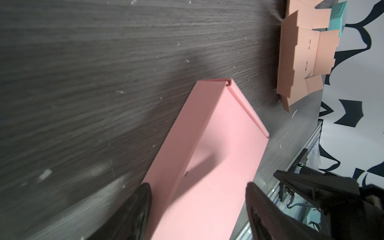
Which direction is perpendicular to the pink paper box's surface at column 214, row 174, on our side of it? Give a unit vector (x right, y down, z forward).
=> [0.59, 0.19, -0.78]
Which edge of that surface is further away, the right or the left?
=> the right edge
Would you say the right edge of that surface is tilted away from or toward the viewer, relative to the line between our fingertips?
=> away from the viewer
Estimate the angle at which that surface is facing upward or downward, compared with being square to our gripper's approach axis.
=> 15° upward
